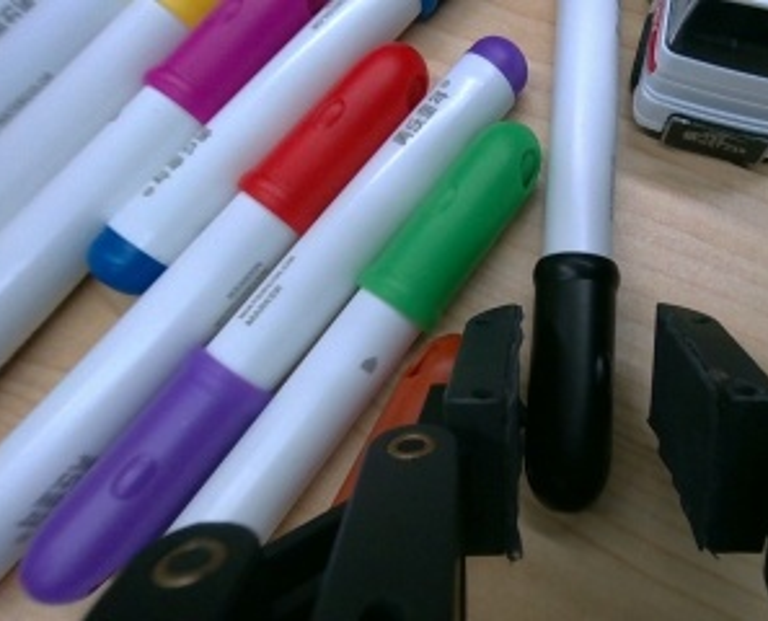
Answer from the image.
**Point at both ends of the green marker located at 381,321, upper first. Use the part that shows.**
528,129 and 211,543

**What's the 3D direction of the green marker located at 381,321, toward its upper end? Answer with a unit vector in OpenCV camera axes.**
(0.60, -0.80, 0.05)

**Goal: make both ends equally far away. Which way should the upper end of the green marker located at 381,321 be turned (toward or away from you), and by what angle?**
Turn it toward me by 2 degrees

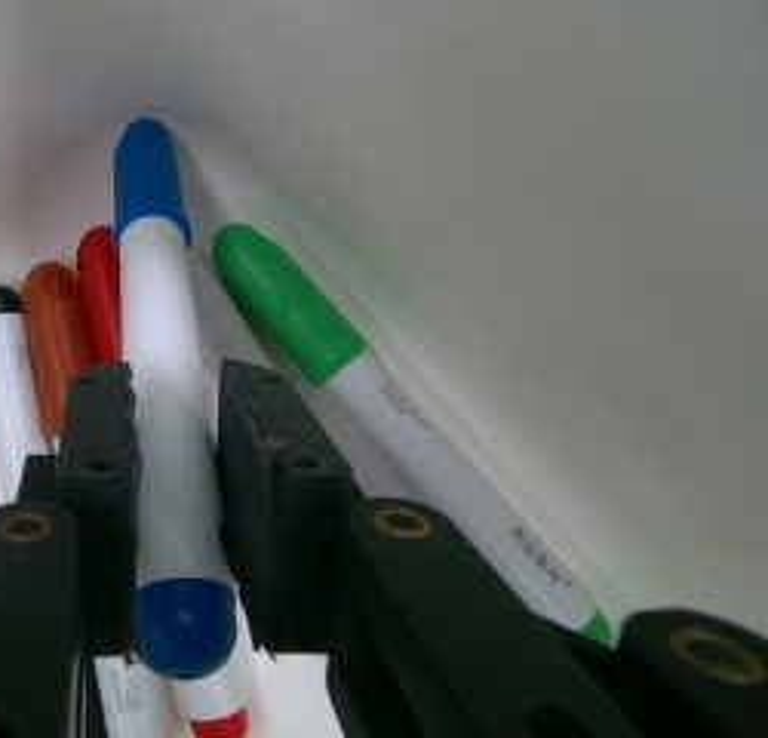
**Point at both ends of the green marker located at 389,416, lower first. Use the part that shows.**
602,646 and 218,233

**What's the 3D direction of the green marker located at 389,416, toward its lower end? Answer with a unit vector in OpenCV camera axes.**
(0.65, 0.75, 0.12)

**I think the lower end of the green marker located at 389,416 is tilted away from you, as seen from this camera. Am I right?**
Yes

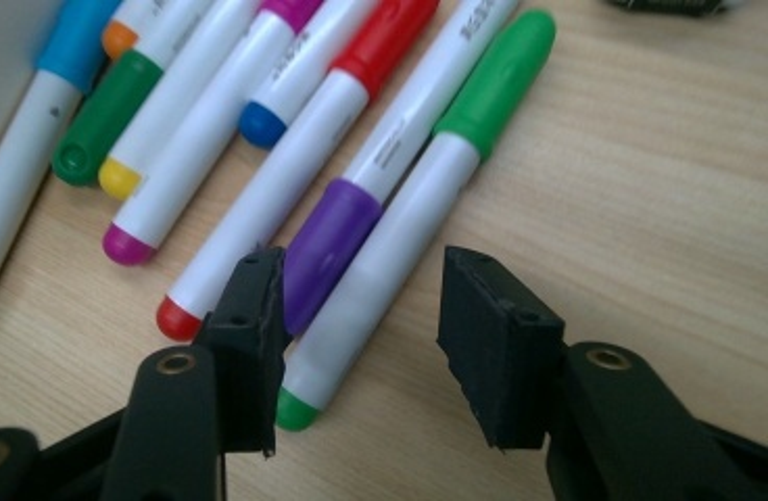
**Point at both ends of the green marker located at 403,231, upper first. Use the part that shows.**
546,12 and 277,424

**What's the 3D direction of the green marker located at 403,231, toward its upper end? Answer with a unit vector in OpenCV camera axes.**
(0.54, -0.83, 0.18)

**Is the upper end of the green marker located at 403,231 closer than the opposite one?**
No

